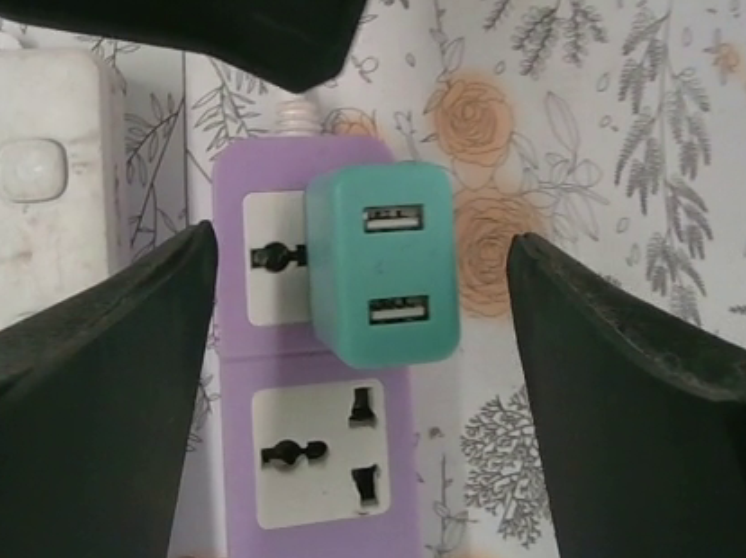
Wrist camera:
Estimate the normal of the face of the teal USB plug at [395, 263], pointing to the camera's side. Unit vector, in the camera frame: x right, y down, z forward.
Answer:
[0.21, 0.07, -0.98]
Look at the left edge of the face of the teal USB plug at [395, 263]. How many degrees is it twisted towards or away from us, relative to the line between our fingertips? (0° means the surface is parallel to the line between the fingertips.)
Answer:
12 deg towards
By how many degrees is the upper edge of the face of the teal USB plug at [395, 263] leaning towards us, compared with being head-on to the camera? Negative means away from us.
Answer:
3
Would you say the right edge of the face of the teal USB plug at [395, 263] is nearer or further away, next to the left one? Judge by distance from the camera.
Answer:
further away
